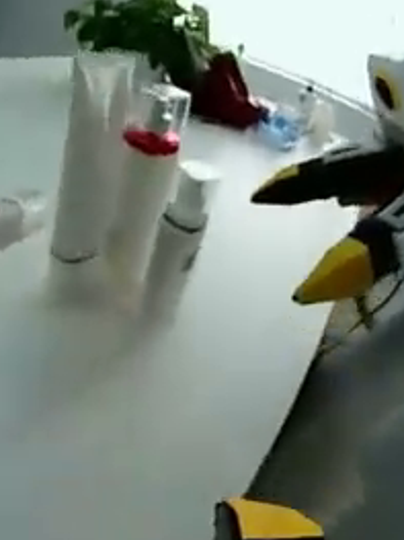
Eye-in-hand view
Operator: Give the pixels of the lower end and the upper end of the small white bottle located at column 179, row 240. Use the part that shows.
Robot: column 152, row 316 and column 202, row 162
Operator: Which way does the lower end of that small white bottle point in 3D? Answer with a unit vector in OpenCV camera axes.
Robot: x=-0.34, y=0.83, z=0.45
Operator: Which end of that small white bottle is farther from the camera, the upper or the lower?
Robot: the lower end
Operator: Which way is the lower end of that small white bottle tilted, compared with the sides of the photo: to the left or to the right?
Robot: to the left
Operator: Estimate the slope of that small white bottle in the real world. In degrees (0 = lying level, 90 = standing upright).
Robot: 87°
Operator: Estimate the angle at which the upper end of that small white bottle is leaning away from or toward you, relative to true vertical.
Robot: away from me by 3°
